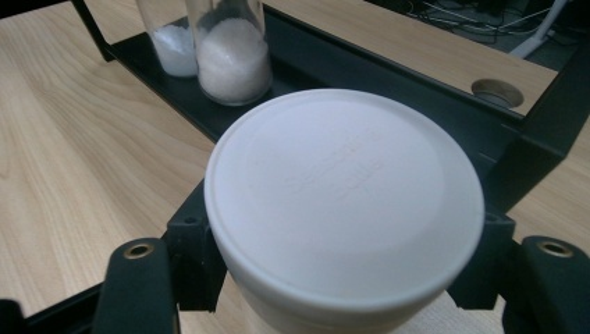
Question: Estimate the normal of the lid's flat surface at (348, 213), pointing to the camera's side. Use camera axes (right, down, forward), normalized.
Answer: [0.00, -0.62, -0.79]

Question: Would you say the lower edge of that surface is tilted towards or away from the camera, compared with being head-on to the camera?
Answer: towards

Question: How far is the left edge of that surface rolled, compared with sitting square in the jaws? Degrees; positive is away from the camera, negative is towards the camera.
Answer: 0

